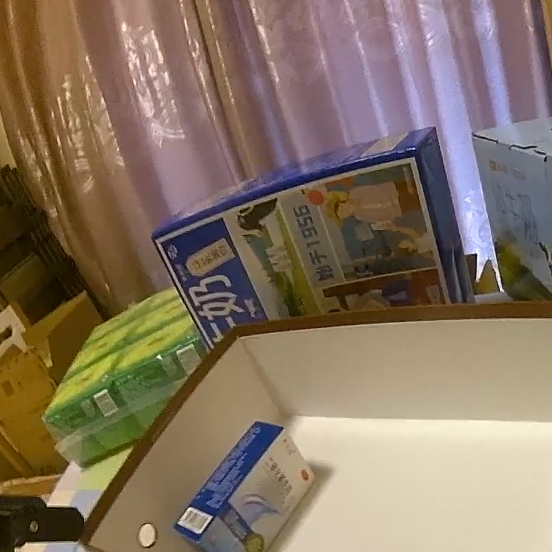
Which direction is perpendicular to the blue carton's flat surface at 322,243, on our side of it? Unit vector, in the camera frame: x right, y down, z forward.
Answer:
[-0.38, 0.48, -0.79]
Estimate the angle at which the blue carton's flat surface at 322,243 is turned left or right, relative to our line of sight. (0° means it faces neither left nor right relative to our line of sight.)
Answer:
20 degrees left.
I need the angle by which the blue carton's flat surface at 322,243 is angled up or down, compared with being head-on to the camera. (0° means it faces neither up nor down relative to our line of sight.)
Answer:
26 degrees down.
